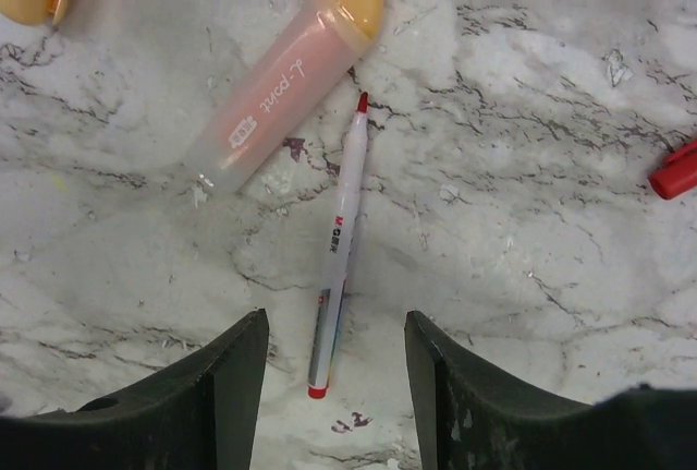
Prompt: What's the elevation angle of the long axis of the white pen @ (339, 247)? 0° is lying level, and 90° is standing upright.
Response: 1°

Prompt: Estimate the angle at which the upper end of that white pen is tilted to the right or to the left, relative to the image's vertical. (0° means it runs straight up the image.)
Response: right by 9°

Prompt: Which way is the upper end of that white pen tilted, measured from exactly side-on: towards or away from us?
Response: towards

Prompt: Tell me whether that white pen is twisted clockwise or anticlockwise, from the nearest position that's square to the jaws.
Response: clockwise

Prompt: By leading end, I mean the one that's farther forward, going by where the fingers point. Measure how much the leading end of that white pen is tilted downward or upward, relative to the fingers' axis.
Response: up by 63°

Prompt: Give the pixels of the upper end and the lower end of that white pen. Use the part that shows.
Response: (363, 92) and (315, 398)

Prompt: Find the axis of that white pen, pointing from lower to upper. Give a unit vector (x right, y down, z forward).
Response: (0.15, -0.93, -0.32)

